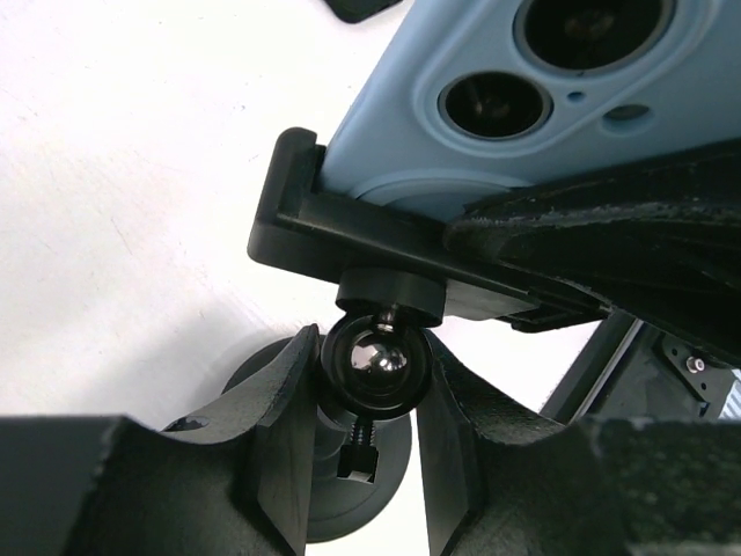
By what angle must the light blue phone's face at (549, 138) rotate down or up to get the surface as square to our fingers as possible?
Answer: turn it 20° up
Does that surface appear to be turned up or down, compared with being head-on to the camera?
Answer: down
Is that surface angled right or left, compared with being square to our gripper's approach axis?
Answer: left
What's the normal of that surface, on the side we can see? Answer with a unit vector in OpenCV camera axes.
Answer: [-0.23, 0.91, -0.34]
